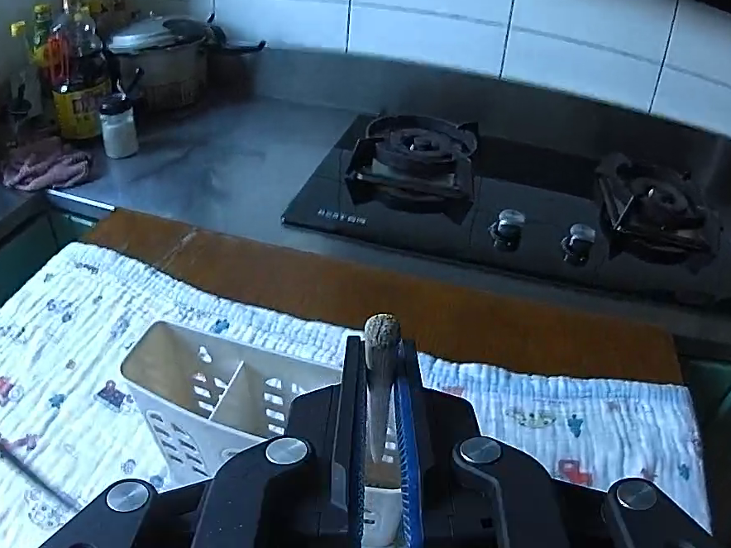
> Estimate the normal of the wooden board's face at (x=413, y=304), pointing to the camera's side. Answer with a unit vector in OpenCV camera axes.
x=0.07, y=-0.78, z=-0.62
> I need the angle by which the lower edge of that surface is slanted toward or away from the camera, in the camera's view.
toward by 48 degrees
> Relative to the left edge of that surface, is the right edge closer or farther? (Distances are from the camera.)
farther
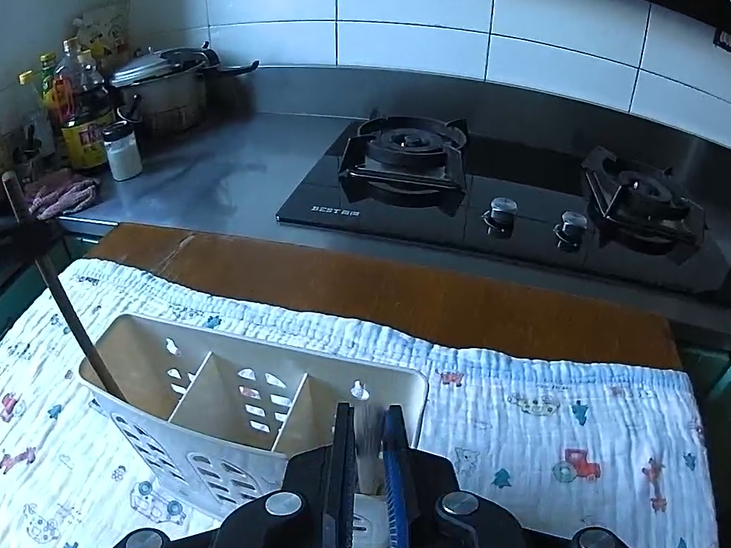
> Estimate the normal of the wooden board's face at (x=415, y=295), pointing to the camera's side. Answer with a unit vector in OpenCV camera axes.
x=0.02, y=-0.79, z=-0.61
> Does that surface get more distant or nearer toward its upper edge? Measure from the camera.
more distant
